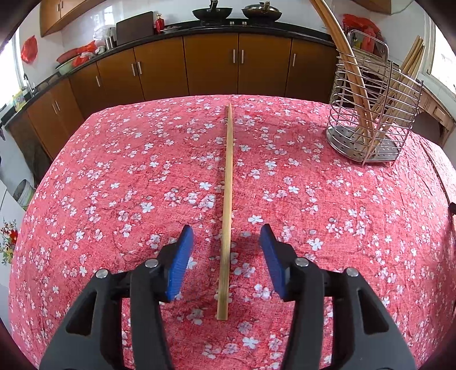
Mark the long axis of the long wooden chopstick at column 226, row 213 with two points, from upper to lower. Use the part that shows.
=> column 231, row 103 and column 222, row 320
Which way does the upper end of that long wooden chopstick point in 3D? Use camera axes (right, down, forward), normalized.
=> (0.03, -0.78, 0.62)
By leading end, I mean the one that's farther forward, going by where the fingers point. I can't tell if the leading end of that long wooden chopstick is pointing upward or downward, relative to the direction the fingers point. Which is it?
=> Up
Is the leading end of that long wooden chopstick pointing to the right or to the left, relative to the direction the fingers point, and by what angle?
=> 3° right
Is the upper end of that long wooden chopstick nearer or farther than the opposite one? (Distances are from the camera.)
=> Farther
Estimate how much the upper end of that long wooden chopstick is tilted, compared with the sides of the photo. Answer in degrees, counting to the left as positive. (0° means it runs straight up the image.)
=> -2
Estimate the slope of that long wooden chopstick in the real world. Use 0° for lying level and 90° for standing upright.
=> 0°
